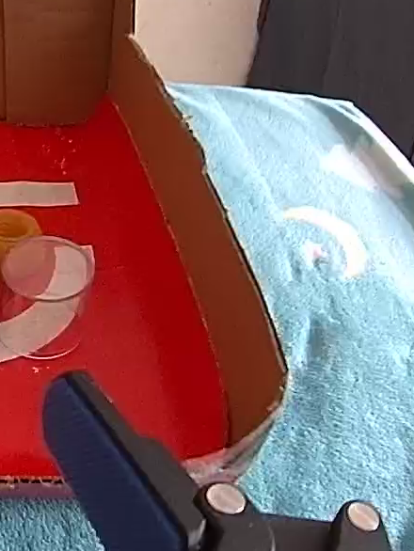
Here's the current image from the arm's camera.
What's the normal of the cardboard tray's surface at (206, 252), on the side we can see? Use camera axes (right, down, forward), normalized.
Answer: [-0.93, 0.02, -0.38]
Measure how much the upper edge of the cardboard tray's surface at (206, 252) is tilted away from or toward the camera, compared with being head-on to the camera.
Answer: 3 degrees toward the camera.
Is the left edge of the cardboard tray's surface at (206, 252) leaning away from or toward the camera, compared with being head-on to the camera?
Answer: Away from the camera.
